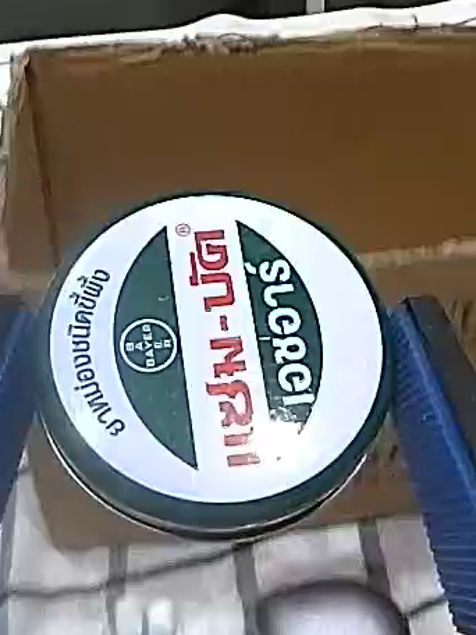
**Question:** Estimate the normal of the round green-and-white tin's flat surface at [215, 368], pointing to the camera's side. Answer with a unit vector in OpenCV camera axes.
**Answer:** x=0.06, y=-0.38, z=-0.92

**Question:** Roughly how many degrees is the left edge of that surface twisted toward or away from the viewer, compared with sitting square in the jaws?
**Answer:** 1° toward

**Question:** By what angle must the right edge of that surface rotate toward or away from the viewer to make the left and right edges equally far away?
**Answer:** Turn it 2° toward the viewer

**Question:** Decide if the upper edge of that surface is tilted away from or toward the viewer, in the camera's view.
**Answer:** Away

